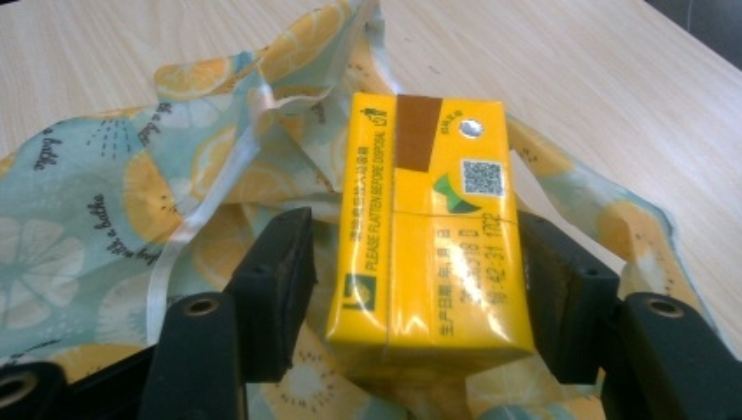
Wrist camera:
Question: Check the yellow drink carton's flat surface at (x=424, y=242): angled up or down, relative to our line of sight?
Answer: Up

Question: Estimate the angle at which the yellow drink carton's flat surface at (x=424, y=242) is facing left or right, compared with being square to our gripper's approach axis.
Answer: 4 degrees right

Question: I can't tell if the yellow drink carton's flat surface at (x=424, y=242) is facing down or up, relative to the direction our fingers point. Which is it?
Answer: Up

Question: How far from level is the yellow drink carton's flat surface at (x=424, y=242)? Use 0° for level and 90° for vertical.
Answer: 6 degrees

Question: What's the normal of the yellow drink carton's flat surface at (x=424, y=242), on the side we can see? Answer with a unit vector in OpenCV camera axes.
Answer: (0.06, -0.38, -0.92)

